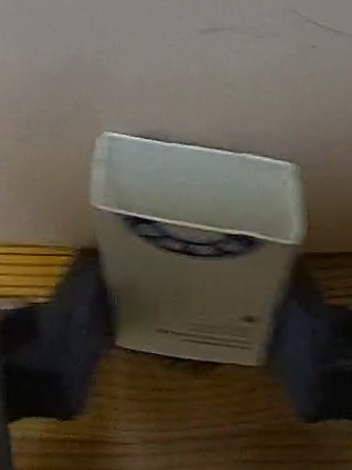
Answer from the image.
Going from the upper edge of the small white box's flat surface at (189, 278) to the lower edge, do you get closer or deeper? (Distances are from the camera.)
deeper

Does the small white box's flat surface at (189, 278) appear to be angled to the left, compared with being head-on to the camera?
yes

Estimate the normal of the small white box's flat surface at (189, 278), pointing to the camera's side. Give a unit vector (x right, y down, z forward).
[-0.20, 0.78, -0.59]

